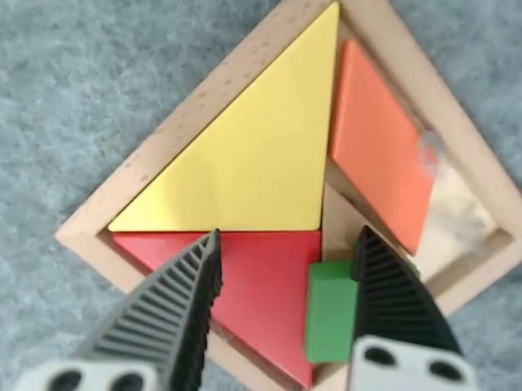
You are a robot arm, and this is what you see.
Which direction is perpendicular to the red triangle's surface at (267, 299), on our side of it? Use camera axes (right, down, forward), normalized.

(0.04, 0.33, -0.94)

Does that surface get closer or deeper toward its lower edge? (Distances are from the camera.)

deeper

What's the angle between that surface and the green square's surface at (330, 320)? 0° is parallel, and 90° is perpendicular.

2°

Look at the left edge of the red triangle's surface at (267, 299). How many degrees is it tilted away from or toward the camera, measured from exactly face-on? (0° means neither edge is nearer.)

4° toward

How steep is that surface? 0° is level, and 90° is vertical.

2°

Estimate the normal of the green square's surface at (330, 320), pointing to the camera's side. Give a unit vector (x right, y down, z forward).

(0.01, 0.34, -0.94)

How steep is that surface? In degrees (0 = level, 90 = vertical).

3°

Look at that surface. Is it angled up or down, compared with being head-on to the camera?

down

